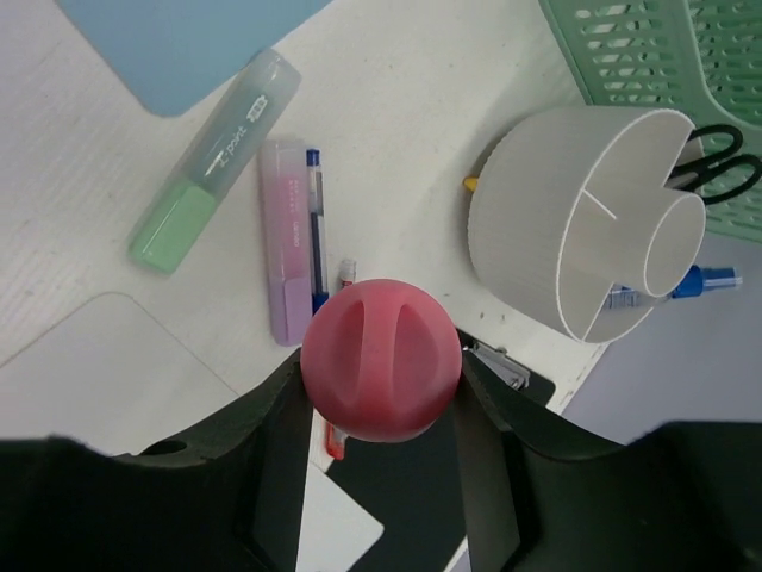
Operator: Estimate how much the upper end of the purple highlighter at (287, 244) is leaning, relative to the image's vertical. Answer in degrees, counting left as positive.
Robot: 2
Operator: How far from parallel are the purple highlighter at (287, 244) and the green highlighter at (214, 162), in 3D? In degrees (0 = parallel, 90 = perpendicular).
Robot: 38 degrees.
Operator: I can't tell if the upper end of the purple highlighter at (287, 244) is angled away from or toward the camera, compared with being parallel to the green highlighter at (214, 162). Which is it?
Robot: Toward.
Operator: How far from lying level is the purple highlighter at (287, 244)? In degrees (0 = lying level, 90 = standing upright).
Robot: 3 degrees.
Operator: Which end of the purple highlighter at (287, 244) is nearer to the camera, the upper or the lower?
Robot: Upper.
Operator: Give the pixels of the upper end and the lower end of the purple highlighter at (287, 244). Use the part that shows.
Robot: (283, 139) and (292, 346)
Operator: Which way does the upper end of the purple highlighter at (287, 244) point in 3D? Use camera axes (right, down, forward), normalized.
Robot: x=0.02, y=-0.95, z=-0.32
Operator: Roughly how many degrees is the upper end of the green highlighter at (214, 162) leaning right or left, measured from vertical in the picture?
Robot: 34 degrees right.
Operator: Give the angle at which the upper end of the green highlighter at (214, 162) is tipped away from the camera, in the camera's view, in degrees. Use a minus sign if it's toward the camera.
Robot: 6
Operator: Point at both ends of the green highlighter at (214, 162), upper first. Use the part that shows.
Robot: (284, 59) and (144, 266)
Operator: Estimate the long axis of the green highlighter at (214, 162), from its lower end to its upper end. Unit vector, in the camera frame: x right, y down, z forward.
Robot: x=0.53, y=-0.84, z=0.07
